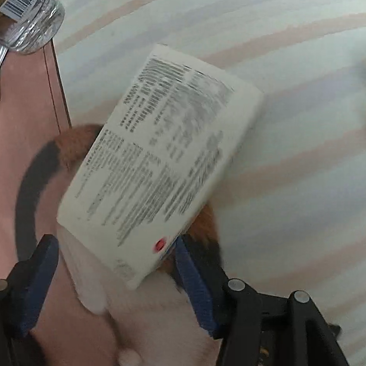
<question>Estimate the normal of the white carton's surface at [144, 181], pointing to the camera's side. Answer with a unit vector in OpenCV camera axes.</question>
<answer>(-0.19, -0.09, -0.98)</answer>
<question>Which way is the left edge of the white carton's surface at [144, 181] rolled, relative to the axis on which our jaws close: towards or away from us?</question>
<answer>away</answer>
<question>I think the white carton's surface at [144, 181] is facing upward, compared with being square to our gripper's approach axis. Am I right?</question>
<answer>yes</answer>
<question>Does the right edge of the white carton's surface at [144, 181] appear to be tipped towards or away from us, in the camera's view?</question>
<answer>towards</answer>
